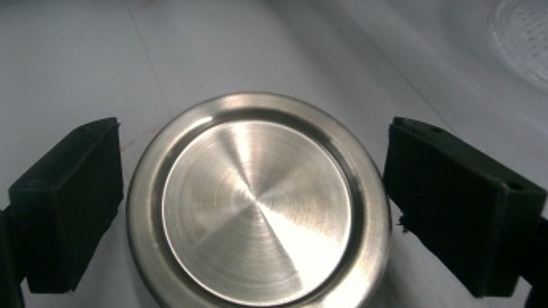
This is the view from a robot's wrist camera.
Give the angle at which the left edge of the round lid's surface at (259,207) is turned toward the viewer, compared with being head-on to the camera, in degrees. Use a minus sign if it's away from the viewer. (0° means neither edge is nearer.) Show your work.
Normal (right, down, forward): (0.06, -0.40, -0.91)
Result: 1
